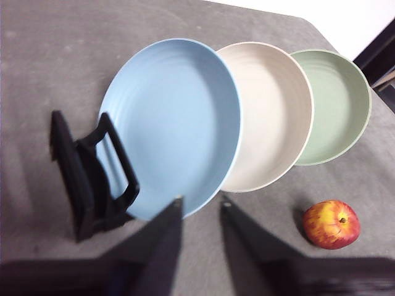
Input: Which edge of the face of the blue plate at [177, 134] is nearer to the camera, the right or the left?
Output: the right edge
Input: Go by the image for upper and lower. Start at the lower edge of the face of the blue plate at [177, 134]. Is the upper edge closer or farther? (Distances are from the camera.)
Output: farther
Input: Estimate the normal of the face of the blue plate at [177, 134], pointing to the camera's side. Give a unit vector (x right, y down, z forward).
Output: [-0.48, -0.16, -0.86]
